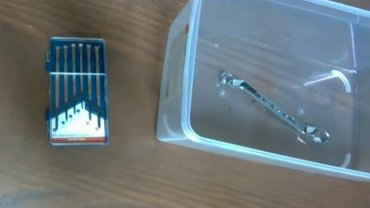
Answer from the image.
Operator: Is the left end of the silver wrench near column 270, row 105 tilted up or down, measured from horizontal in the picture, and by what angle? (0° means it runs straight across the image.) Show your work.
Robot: Ends: left column 221, row 72; right column 325, row 142
Result: Up by 34°
